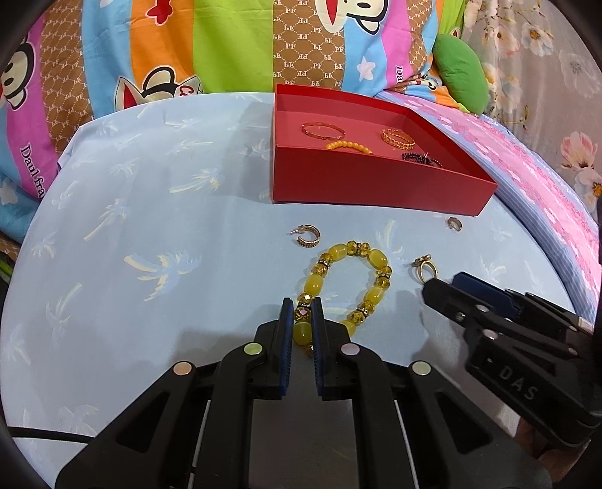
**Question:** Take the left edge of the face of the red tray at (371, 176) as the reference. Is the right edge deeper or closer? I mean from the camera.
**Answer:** deeper

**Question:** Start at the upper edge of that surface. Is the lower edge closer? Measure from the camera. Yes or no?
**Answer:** no

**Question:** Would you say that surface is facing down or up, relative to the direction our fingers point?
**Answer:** down

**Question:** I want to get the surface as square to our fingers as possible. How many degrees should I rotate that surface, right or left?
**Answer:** turn it left by 6 degrees

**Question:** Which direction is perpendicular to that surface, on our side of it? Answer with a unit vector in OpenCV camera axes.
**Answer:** [0.09, 0.79, -0.60]

